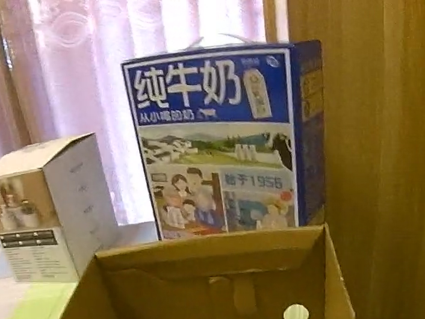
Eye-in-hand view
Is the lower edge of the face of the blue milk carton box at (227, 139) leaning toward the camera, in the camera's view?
no
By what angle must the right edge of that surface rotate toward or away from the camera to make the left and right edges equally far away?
turn it away from the camera by 28°
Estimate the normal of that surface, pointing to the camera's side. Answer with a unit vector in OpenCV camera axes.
[-0.47, 0.34, -0.82]
